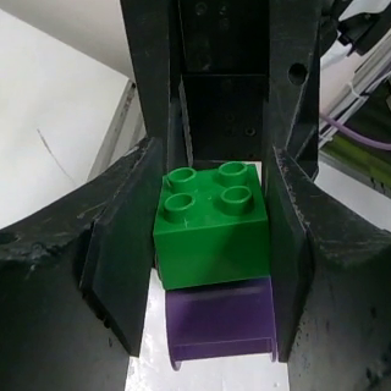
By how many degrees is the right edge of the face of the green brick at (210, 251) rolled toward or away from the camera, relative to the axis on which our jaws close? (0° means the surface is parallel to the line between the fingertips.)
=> 6° away from the camera
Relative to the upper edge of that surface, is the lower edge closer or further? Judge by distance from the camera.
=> Further
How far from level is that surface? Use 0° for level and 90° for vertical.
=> 75°
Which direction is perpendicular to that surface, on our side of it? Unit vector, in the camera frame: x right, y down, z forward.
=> (0.02, 0.51, -0.86)
